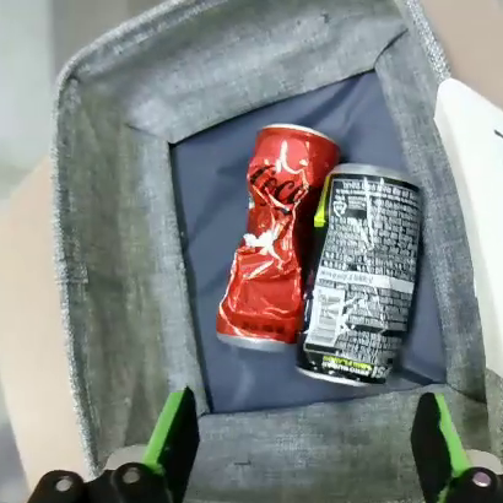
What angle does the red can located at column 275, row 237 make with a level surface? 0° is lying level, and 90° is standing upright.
1 degree
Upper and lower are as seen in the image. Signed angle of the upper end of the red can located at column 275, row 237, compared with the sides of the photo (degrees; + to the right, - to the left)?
9
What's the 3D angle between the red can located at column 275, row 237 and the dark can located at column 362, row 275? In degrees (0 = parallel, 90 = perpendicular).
3 degrees
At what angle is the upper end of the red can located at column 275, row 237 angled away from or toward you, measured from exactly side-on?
7 degrees away from me
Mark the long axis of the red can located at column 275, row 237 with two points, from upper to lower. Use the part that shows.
column 292, row 125 and column 258, row 349
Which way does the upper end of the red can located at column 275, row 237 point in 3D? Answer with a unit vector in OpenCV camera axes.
[0.15, -0.99, 0.07]
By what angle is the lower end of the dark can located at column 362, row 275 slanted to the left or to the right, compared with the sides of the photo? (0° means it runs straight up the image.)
5 degrees to the left
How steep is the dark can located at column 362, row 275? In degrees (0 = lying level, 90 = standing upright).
0 degrees
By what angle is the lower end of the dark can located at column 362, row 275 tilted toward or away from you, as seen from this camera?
3 degrees toward me
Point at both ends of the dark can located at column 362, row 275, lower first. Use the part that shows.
column 351, row 384 and column 370, row 165
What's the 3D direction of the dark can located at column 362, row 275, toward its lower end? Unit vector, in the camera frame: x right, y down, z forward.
[-0.09, 0.99, -0.08]
